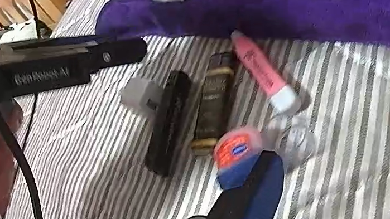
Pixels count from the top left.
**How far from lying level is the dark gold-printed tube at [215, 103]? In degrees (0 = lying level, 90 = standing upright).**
0°.

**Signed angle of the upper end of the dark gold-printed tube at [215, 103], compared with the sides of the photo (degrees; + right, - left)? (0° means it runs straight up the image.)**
14

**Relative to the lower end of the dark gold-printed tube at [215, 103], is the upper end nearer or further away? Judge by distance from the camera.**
Further away.

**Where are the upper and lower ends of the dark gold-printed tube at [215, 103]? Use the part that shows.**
[229, 50] and [203, 156]

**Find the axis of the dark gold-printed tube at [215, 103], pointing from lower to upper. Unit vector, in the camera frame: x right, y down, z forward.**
x=0.25, y=-0.88, z=0.40

